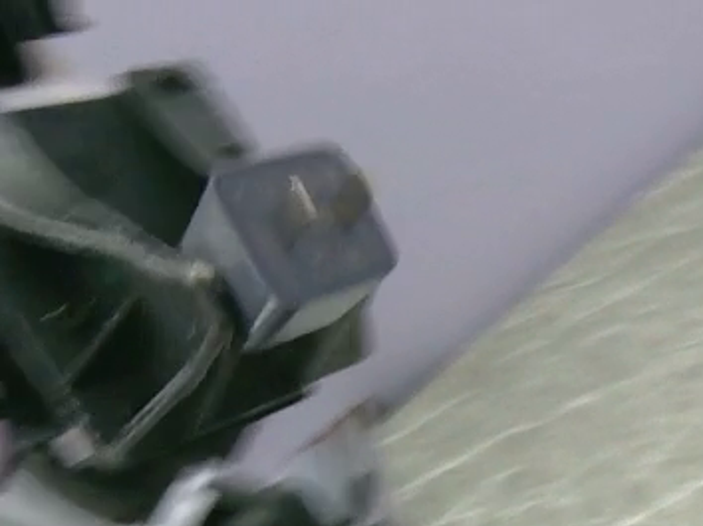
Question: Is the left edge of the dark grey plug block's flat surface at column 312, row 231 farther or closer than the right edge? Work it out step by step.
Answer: Normal (right, down, forward): [0.32, -0.28, -0.90]
Result: Closer

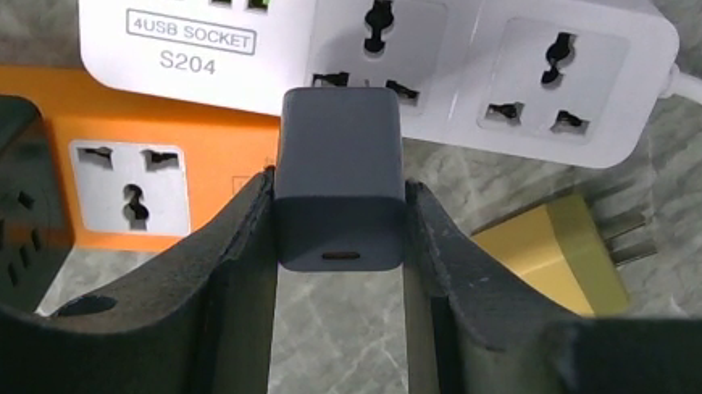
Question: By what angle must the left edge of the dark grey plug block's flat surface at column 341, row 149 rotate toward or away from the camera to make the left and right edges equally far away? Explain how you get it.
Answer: Normal (right, down, forward): [-0.01, -0.60, -0.80]
Result: Turn it 1° toward the camera

